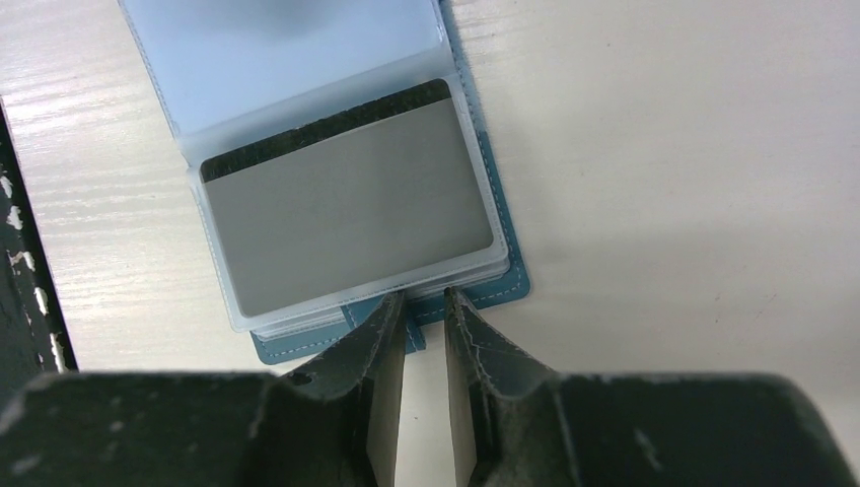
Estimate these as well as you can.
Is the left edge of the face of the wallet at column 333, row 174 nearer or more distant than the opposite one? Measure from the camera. More distant
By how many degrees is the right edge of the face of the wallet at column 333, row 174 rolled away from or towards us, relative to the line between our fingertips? Towards us by 5 degrees
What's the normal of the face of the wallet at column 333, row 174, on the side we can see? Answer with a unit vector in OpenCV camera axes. (-0.09, 0.04, -1.00)
